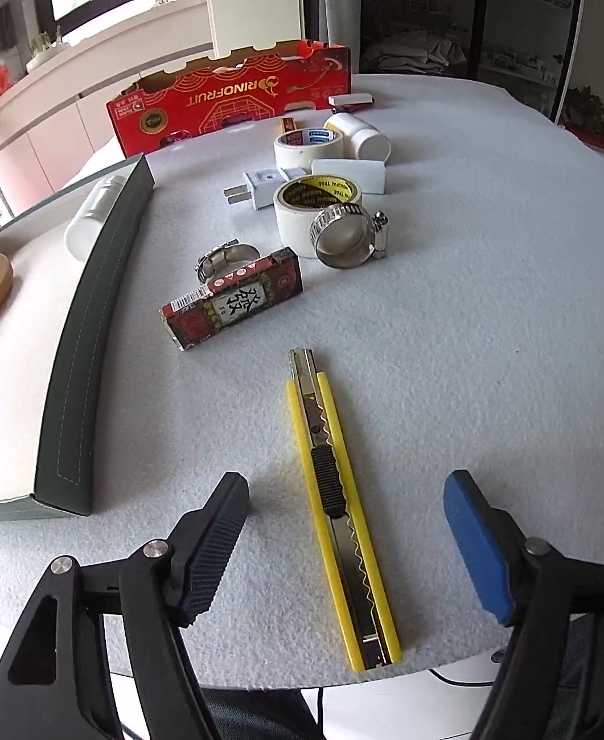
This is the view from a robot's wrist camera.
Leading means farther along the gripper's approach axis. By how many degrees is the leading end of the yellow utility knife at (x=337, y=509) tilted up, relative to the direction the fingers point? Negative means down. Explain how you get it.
Ends: upper (x=303, y=346); lower (x=376, y=667)
Axis, lower to upper (right, down, forward): [-0.16, -0.83, 0.53]
Fingers: [0.11, -0.21, 0.97]
Result: 46

